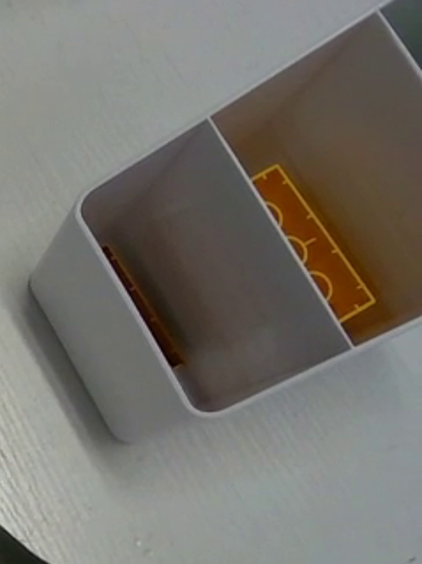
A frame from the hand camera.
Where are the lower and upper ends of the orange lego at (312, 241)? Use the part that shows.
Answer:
(361, 314) and (263, 170)
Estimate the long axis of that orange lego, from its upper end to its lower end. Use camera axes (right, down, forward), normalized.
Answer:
(0.53, 0.84, -0.07)
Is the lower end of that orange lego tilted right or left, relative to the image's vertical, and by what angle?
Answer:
Right by 34 degrees.
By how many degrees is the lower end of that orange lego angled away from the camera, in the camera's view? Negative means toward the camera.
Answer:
-3
